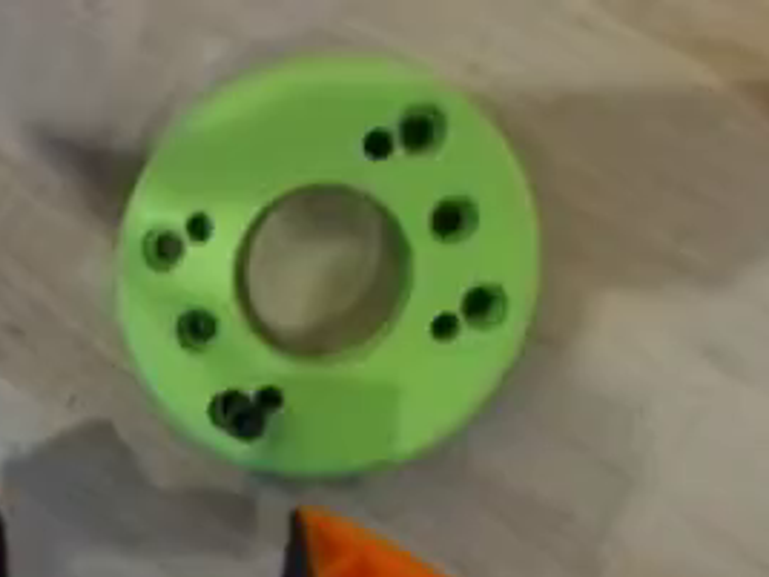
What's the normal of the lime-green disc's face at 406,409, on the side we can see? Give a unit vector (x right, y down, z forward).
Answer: x=0.10, y=0.02, z=-1.00
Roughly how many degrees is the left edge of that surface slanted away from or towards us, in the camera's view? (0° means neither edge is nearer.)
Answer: 7 degrees towards
